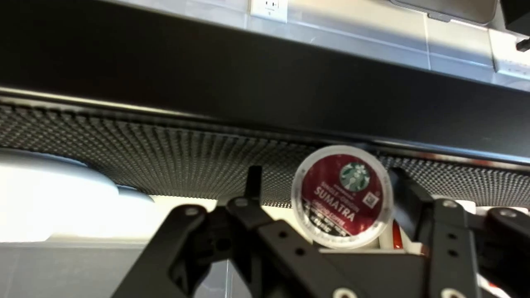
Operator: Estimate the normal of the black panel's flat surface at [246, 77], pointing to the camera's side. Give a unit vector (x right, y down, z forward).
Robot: [0.27, -0.17, -0.95]
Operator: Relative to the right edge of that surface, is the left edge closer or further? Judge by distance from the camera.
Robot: closer
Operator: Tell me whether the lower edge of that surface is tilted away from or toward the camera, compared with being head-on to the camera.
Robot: toward the camera
